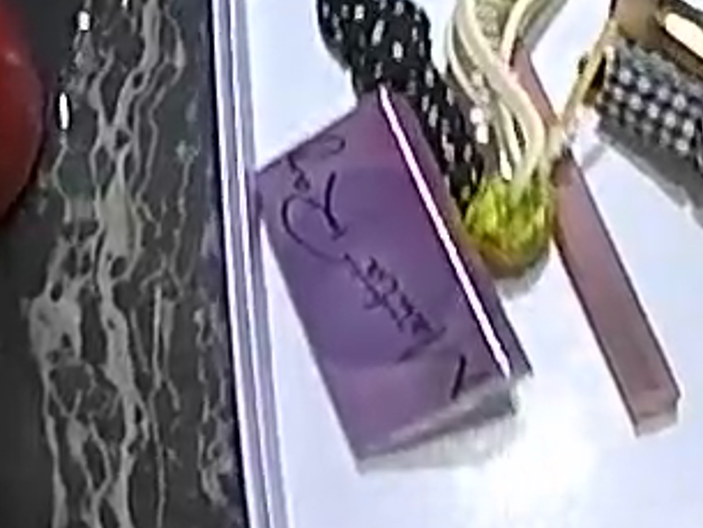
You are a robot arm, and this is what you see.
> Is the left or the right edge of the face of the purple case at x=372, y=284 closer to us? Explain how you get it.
Normal (right, down, forward): x=-0.53, y=-0.05, z=-0.85
Result: right
